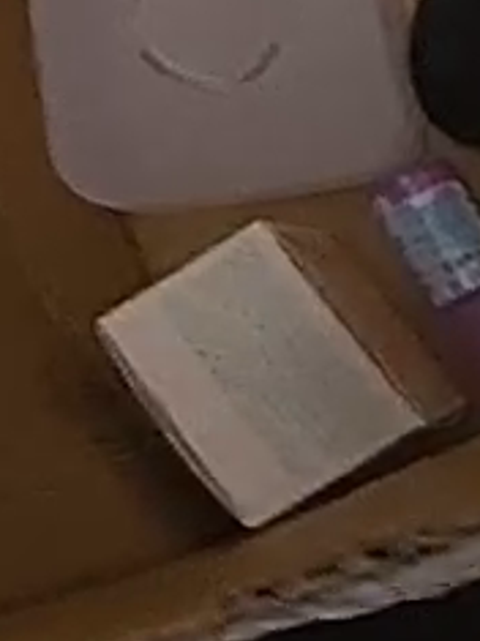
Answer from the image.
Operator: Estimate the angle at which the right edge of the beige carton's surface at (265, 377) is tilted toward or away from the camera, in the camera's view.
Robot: 17 deg toward the camera
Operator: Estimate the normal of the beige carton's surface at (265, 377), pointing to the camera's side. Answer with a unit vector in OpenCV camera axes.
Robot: x=-0.31, y=-0.01, z=-0.95
